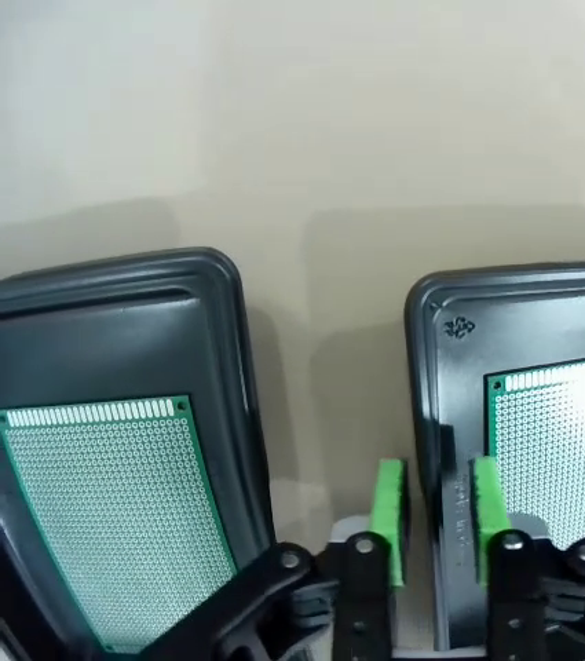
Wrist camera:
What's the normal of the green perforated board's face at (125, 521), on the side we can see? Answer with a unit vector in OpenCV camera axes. [-0.03, 0.25, -0.97]
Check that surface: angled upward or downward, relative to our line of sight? downward
